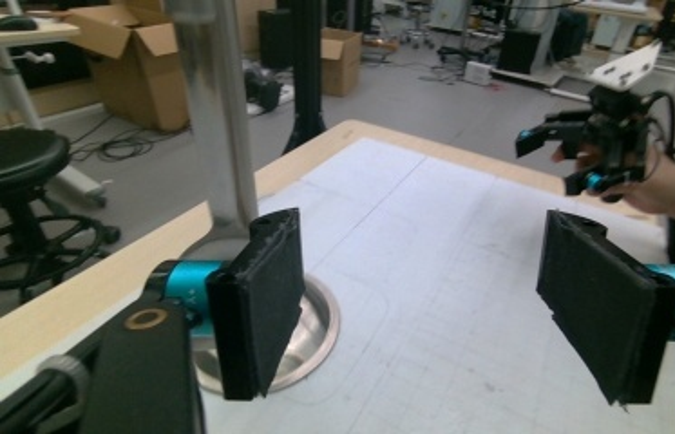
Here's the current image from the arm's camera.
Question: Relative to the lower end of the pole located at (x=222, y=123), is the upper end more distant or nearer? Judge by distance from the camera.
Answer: Nearer

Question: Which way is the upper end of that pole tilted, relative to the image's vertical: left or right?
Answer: Left

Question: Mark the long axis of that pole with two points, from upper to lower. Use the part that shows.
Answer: (x=200, y=0) and (x=241, y=231)

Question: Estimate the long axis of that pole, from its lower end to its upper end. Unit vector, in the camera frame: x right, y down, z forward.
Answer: [0.00, -0.81, -0.59]

